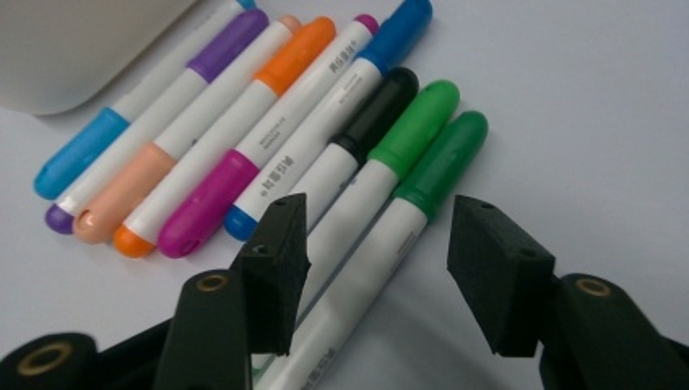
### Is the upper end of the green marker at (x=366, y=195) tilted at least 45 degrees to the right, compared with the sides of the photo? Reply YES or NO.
NO

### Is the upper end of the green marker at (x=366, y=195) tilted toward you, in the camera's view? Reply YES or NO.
NO

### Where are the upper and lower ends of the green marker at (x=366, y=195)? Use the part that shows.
(x=448, y=80) and (x=286, y=307)

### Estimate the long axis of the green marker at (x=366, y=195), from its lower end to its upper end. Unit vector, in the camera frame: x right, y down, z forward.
(0.58, -0.79, 0.21)

